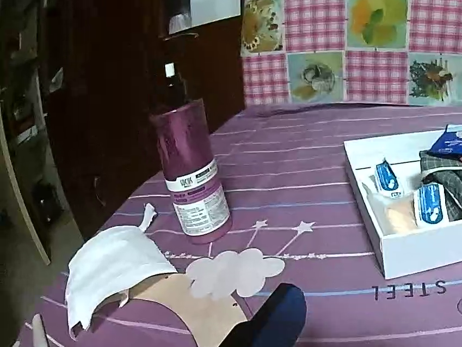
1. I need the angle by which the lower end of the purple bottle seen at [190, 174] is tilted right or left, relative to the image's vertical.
14 degrees right.
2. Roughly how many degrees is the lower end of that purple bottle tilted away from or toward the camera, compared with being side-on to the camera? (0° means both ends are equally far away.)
17 degrees away.
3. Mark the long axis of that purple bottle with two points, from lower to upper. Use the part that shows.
[211, 241] and [176, 105]
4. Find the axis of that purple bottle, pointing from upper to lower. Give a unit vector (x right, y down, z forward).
x=0.24, y=0.92, z=0.31
